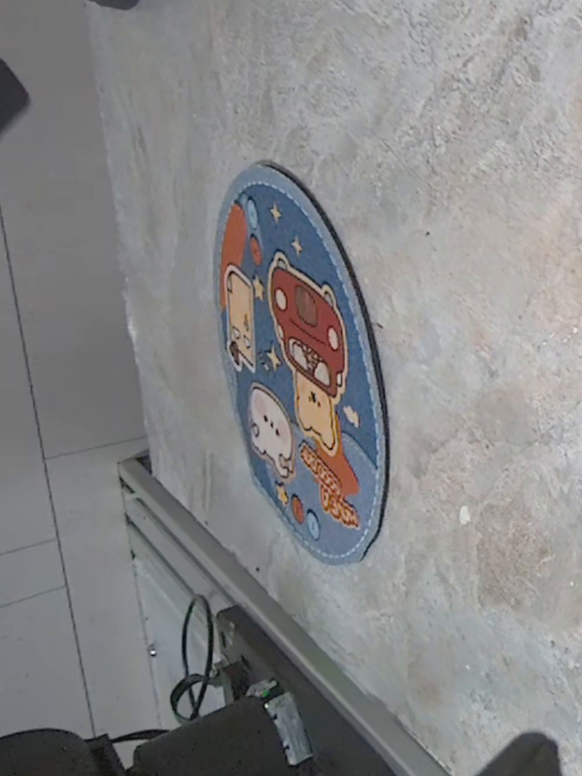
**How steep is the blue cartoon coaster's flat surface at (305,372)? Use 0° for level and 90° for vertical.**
0 degrees

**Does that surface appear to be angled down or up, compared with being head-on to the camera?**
down

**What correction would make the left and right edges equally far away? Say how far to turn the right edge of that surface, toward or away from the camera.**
turn it 71 degrees away from the camera

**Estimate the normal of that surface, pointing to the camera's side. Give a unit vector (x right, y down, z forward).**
(-0.93, 0.22, -0.30)

